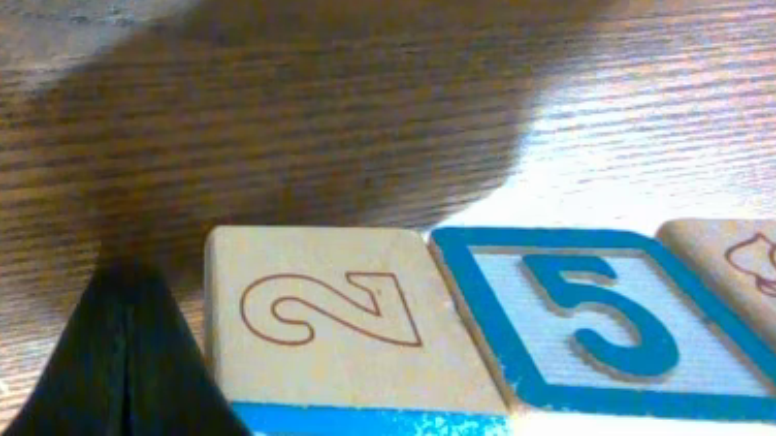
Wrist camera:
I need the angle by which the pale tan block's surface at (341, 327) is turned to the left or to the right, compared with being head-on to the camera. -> to the right by 11 deg
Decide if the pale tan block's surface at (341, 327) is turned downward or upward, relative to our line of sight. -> upward
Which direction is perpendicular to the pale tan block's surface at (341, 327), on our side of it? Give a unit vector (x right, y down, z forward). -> x=0.16, y=-0.77, z=-0.61
